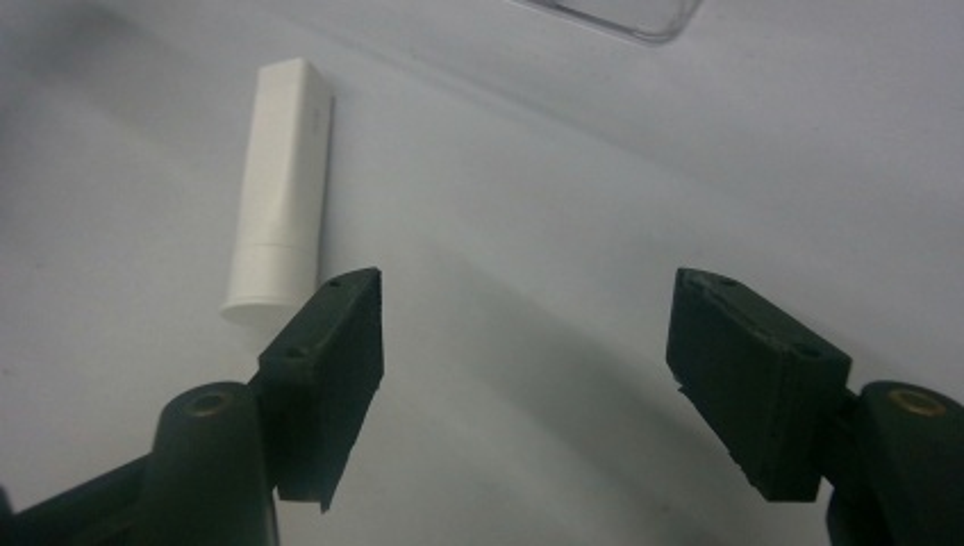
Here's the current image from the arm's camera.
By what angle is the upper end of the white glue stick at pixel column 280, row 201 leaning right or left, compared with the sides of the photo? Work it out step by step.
Ends: upper column 301, row 59; lower column 260, row 337
Result: 8 deg right
